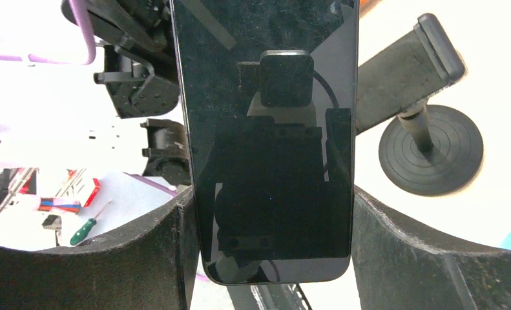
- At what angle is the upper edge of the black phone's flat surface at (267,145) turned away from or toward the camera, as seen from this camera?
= 13° toward the camera.
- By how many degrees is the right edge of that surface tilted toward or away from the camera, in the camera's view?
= 1° toward the camera.
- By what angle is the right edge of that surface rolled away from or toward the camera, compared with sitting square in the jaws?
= 1° away from the camera.
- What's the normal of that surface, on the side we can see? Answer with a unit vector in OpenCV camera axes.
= (-0.06, 0.26, -0.96)
